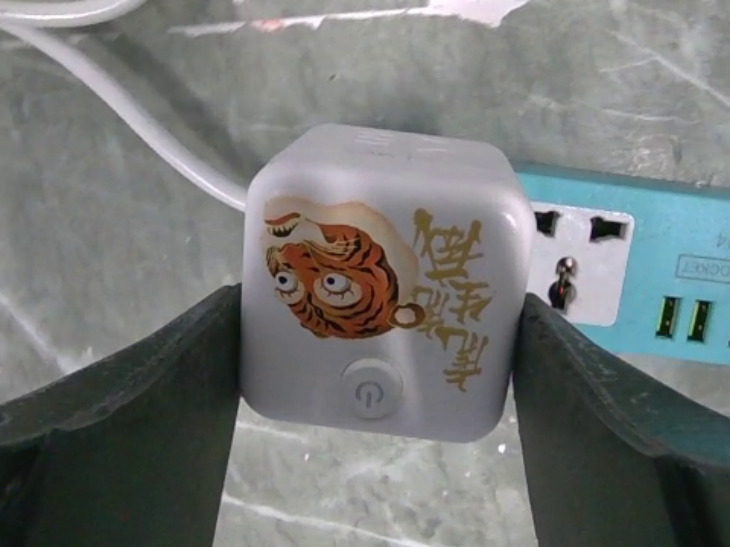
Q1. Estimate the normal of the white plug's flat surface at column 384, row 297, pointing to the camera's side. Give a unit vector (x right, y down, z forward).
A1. [-0.11, 0.33, -0.94]

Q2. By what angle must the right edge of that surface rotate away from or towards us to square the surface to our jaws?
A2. Turn it 2 deg away from us.

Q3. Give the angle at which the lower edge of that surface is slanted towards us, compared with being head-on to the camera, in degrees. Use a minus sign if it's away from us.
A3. -21

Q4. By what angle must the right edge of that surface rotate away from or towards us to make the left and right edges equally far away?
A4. Turn it 5 deg away from us.

